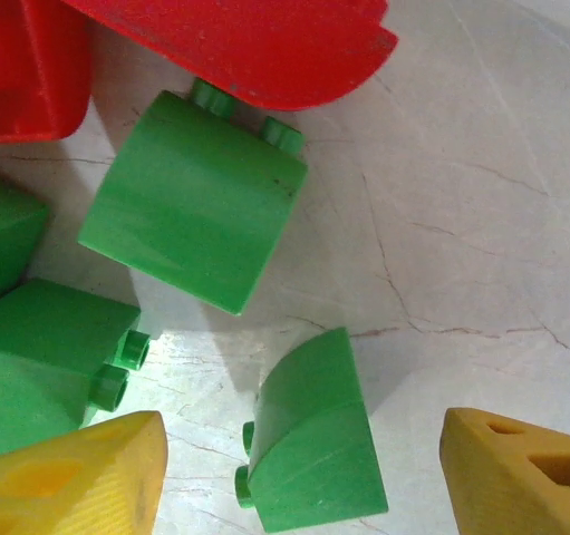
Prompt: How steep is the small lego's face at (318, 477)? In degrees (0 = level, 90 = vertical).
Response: 0 deg

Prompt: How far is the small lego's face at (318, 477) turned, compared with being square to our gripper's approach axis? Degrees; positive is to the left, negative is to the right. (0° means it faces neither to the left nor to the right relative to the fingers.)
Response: 0

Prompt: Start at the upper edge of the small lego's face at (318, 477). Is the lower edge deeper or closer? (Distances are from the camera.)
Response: deeper

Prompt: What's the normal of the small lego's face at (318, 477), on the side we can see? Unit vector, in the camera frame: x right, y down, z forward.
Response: (-0.03, 0.33, -0.94)

